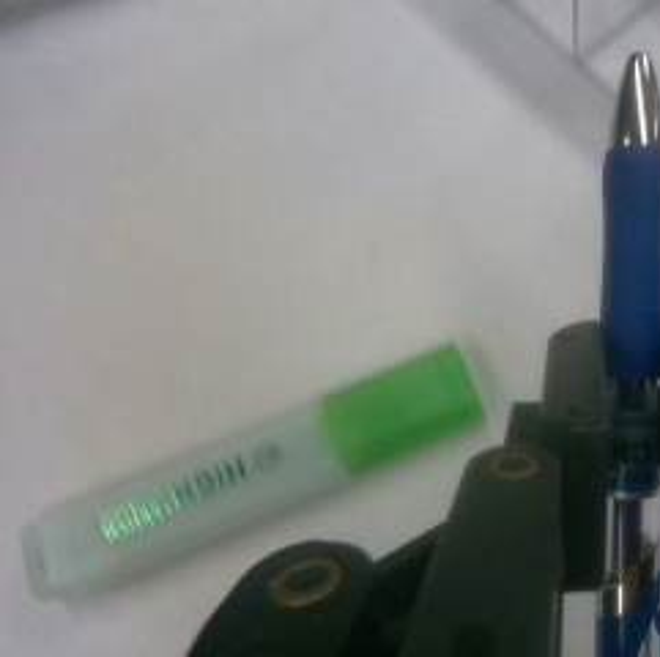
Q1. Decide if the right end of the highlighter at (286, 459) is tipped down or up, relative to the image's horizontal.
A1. up

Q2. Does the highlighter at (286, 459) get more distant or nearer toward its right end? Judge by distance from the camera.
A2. nearer

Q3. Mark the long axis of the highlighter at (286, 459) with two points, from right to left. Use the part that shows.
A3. (471, 377) and (26, 574)

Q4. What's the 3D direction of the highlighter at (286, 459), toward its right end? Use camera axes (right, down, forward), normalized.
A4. (0.89, -0.40, -0.22)

